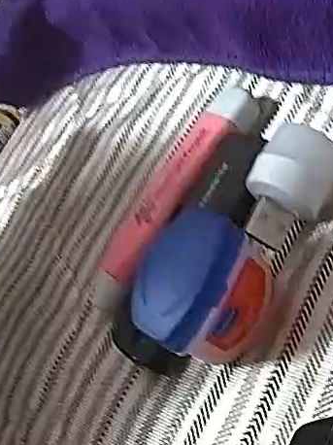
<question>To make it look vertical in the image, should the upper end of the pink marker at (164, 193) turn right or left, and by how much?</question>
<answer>turn it left by 35°</answer>
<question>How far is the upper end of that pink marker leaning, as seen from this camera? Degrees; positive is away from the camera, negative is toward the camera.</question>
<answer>8</answer>
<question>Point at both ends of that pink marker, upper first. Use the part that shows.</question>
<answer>(242, 88) and (93, 302)</answer>
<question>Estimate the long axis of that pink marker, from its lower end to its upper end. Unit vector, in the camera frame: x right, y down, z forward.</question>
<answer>(0.58, -0.81, 0.10)</answer>
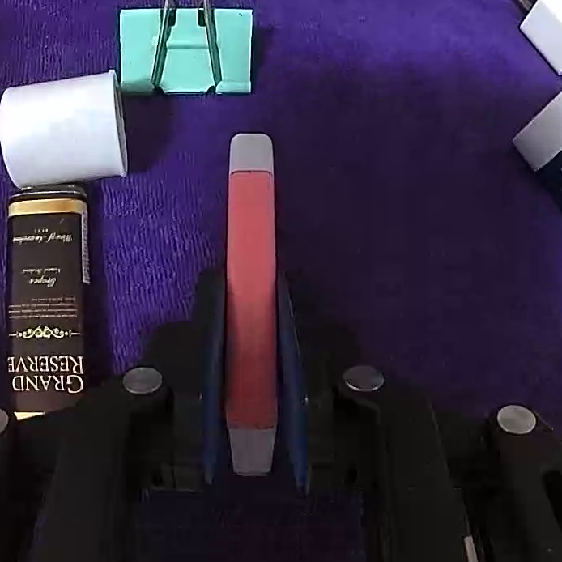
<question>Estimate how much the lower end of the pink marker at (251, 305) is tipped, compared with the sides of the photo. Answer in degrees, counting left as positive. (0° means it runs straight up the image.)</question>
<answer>0</answer>
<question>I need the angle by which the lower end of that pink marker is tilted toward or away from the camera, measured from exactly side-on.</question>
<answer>toward the camera by 10°</answer>
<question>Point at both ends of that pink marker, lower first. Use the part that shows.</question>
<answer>(251, 475) and (250, 134)</answer>
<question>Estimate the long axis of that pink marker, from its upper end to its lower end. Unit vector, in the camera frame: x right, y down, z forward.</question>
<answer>(0.02, 0.98, -0.21)</answer>
